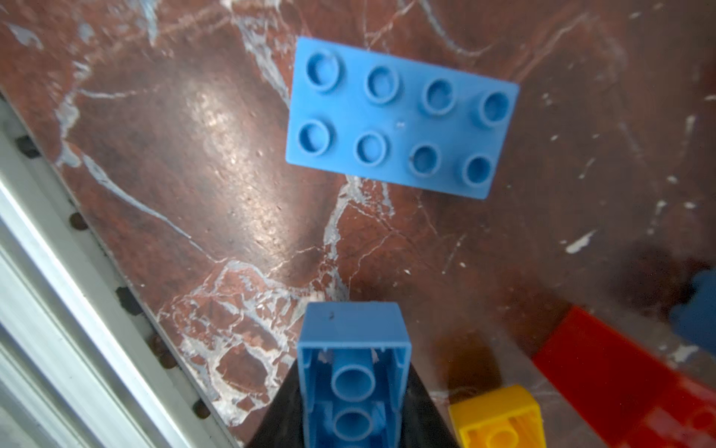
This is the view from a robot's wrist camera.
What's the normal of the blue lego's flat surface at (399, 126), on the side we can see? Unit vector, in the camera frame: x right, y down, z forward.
[0.07, 0.25, -0.96]
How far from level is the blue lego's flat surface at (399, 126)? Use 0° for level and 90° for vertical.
1 deg
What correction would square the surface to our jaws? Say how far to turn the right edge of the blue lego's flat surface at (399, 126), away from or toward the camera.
Turn it toward the camera by 3 deg
